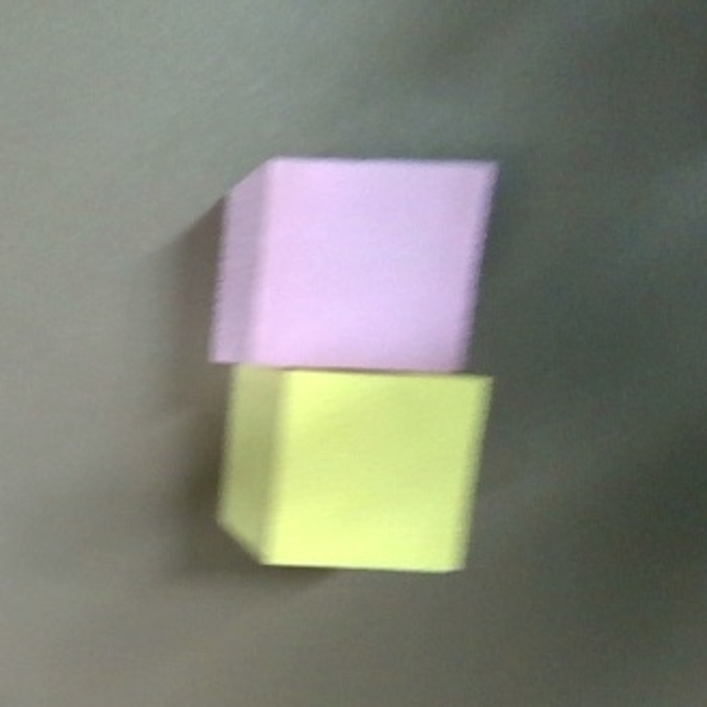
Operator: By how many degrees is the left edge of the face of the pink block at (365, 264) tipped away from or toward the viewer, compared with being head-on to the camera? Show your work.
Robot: Normal (right, down, forward): [0.34, 0.03, -0.94]
Result: 21° toward
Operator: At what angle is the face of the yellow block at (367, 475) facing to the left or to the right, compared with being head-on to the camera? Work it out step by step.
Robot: Normal (right, down, forward): [0.36, 0.02, -0.93]
Result: 22° right
